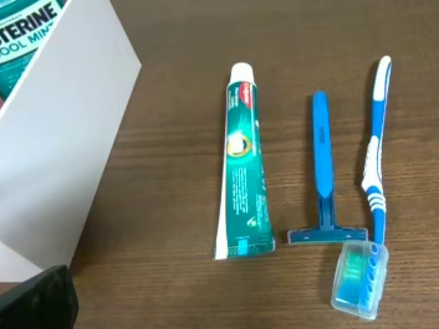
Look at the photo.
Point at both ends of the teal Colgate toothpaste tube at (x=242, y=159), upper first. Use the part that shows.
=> (x=240, y=63) and (x=245, y=258)
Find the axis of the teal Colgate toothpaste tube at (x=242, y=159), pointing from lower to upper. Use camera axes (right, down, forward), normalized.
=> (0.01, -0.86, 0.50)
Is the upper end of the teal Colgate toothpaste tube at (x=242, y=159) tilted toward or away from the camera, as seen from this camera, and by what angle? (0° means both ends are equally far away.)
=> 33° away.
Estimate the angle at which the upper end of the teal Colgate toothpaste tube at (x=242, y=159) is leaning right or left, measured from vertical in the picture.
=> 2° left.
